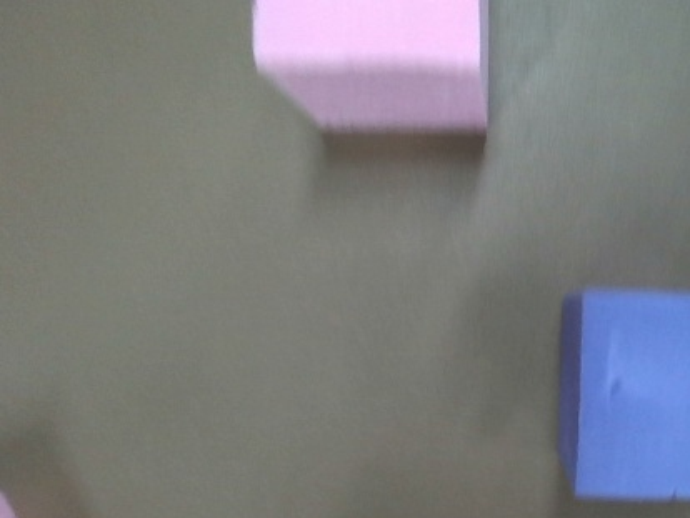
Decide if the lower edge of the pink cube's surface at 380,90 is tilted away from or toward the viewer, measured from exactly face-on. Away
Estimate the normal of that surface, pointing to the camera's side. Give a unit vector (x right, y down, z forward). (0.01, 0.99, -0.11)
